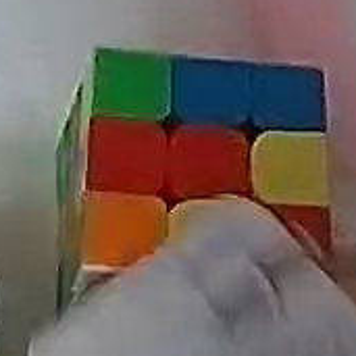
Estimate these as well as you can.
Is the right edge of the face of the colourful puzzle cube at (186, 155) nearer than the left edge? No.
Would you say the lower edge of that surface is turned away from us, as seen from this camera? No.
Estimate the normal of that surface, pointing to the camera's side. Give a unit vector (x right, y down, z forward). [0.20, -0.39, -0.90]
